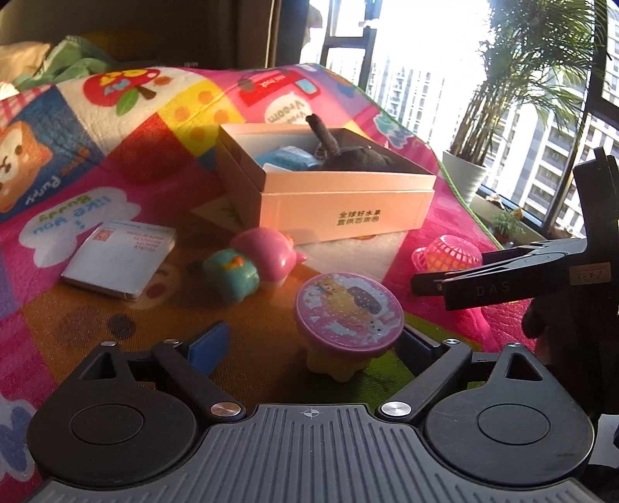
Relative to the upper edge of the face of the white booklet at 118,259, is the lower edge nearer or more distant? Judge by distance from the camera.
nearer

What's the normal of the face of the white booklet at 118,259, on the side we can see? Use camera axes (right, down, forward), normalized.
[0.18, -0.77, -0.60]

